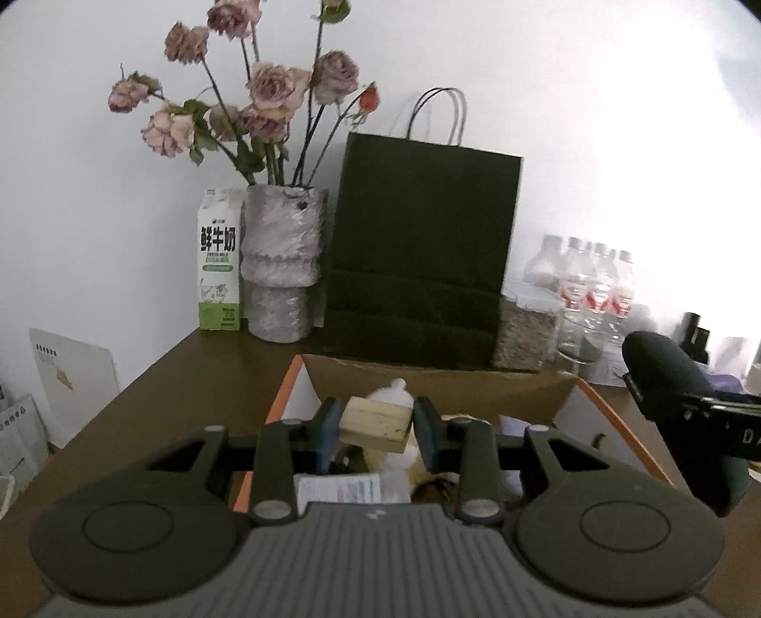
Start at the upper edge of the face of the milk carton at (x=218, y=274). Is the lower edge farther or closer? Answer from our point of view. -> farther
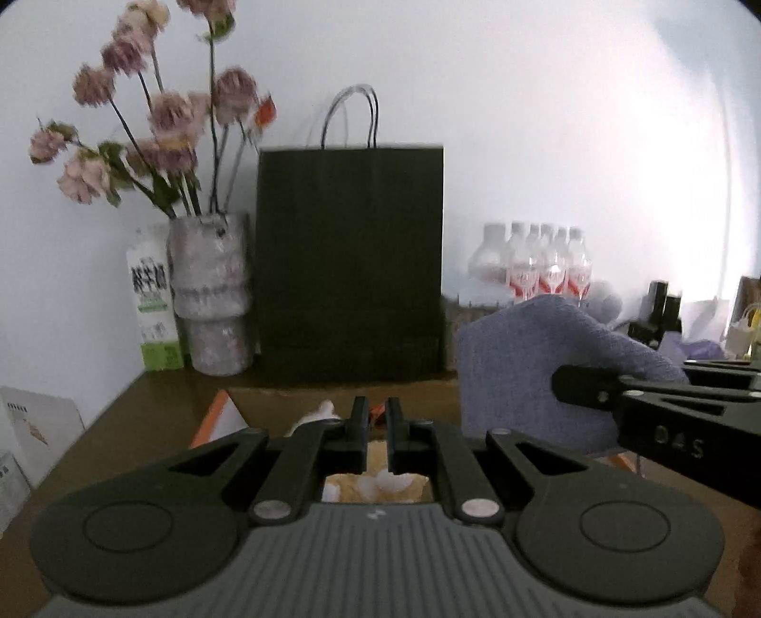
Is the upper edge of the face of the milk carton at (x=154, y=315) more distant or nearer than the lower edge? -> nearer
